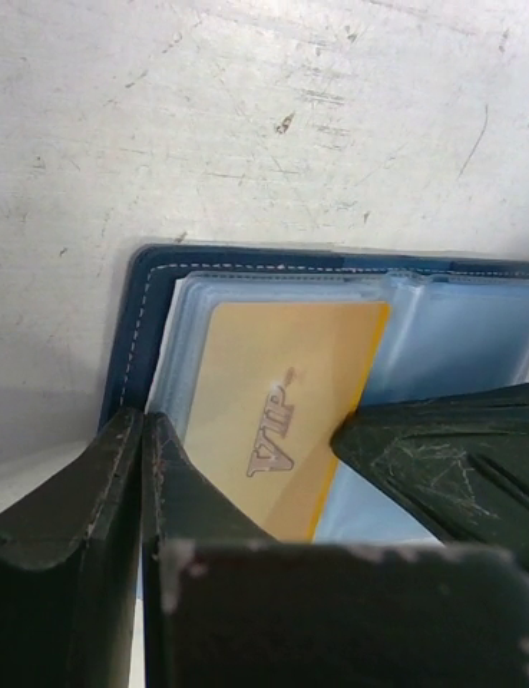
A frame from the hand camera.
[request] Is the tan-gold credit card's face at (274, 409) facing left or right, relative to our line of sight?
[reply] right
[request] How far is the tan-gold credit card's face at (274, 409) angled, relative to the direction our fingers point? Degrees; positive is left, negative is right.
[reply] -27
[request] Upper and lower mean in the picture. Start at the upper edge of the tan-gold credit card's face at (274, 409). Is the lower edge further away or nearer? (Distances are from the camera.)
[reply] further away
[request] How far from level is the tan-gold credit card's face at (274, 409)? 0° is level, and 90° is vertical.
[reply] 4 degrees
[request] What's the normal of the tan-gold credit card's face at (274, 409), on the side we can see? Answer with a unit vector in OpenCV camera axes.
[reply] (0.55, 0.42, -0.73)
